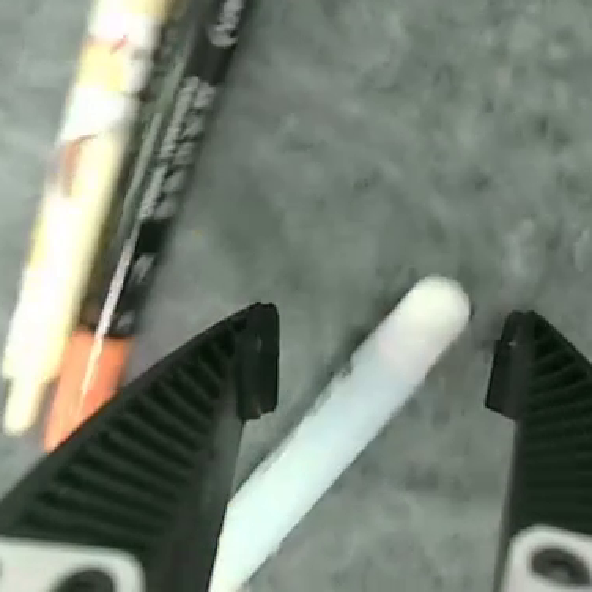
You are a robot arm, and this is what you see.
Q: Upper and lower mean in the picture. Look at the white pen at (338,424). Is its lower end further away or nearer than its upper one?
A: Further away.
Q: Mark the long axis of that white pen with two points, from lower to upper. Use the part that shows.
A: (203,582) and (458,283)
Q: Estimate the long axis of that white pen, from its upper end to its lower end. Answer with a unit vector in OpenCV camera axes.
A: (-0.60, 0.74, 0.31)
